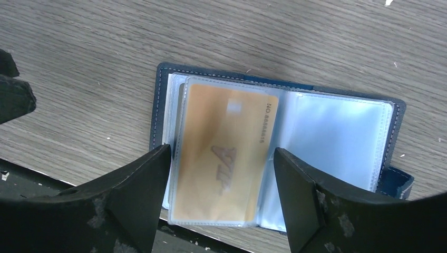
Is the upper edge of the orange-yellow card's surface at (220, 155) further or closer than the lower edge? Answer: closer
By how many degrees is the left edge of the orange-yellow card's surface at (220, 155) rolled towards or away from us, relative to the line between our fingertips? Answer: 0 deg
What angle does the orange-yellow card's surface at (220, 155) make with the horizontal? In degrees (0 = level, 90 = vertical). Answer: 5 deg
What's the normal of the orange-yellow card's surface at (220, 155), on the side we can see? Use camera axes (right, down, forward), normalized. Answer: [0.00, 0.17, -0.99]
